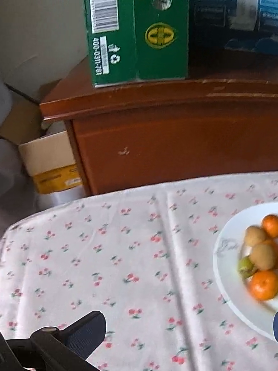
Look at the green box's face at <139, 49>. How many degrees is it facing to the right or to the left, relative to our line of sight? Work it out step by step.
Normal (right, down, forward): [-0.05, 0.61, -0.79]
Result: Left by 4 degrees
